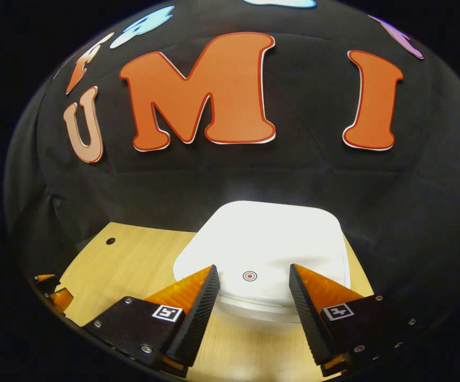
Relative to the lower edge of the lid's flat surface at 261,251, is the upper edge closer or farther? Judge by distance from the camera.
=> farther
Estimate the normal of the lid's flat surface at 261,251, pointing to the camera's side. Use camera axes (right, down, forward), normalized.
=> [-0.07, -0.93, -0.37]
